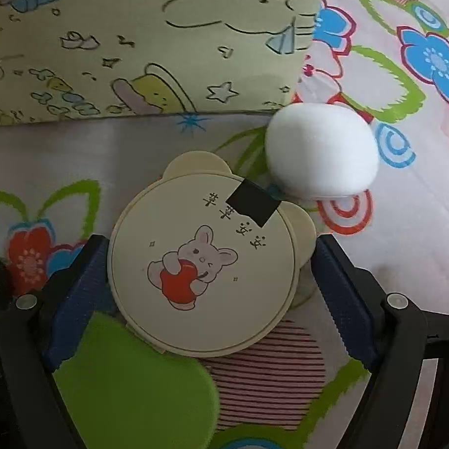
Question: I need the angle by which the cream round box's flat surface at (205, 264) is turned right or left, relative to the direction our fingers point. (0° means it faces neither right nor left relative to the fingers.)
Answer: 2° left

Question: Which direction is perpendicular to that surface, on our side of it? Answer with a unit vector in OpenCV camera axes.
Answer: x=0.01, y=-0.26, z=-0.97

